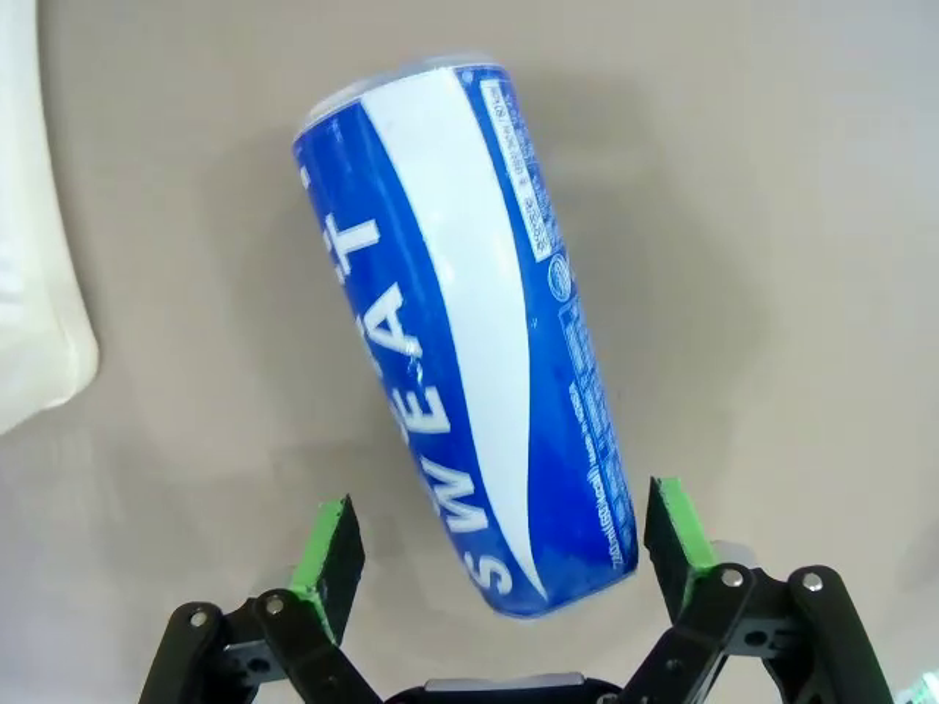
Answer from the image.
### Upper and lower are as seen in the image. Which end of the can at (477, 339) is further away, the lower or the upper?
Lower

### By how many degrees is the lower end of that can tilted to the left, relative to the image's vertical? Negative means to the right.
-19

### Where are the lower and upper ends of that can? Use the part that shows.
(566, 607) and (385, 73)

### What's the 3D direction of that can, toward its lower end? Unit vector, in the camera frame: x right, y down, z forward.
x=0.31, y=0.91, z=0.29

